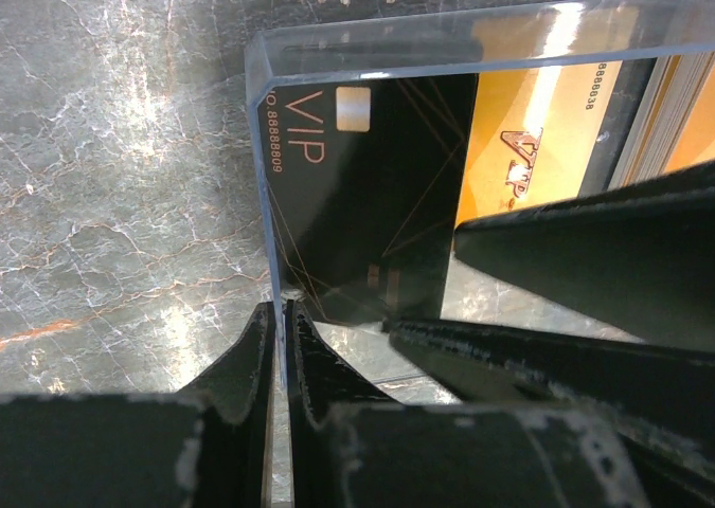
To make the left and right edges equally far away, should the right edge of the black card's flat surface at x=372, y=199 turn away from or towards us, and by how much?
turn it 9° towards us
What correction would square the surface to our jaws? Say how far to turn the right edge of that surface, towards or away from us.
turn it 1° away from us
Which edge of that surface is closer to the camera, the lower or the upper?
the upper edge
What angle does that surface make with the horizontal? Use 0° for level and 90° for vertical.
7°
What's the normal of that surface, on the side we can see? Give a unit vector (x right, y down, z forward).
x=0.10, y=0.57, z=-0.81
